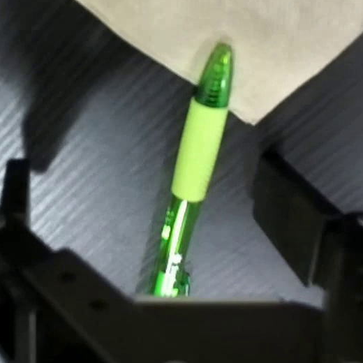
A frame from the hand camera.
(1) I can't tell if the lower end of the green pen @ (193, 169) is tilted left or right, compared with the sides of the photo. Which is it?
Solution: Left.
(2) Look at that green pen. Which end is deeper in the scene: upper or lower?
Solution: Lower.
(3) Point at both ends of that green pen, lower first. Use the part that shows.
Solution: (161, 297) and (225, 42)
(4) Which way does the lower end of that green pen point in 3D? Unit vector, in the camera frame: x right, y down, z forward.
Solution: x=-0.21, y=0.83, z=0.51
